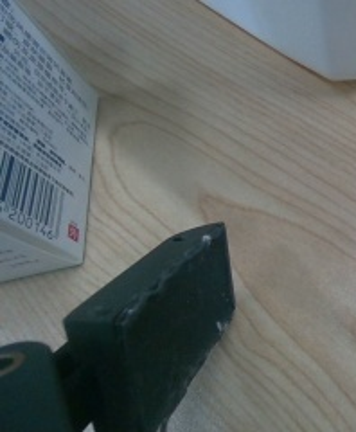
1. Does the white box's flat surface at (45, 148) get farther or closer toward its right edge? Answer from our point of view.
farther
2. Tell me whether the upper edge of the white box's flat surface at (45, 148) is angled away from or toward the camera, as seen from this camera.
away
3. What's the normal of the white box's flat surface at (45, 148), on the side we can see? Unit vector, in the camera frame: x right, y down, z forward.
[0.93, -0.19, -0.32]
